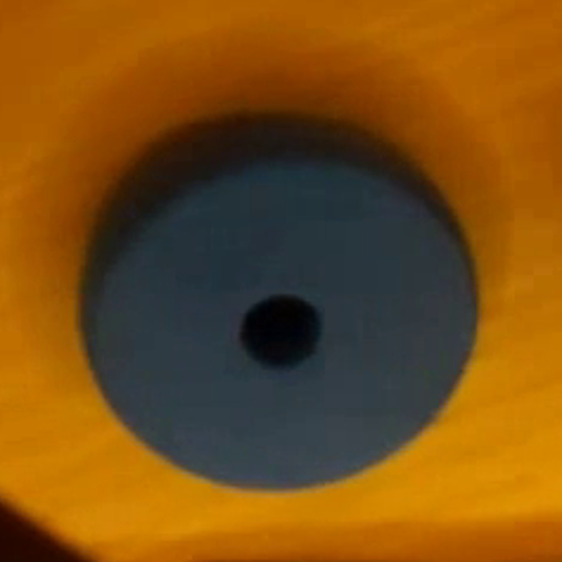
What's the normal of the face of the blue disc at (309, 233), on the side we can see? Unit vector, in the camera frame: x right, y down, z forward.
(0.14, 0.49, -0.86)
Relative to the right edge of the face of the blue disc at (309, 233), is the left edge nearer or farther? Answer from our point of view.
Nearer
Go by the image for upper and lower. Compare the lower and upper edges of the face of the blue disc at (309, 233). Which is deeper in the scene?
Lower
